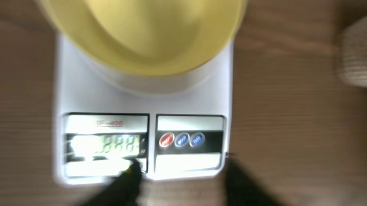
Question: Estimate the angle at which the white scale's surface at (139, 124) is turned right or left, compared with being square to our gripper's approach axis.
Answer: 16 degrees right

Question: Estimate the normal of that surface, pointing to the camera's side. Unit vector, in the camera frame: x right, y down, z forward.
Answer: x=0.25, y=0.07, z=-0.97

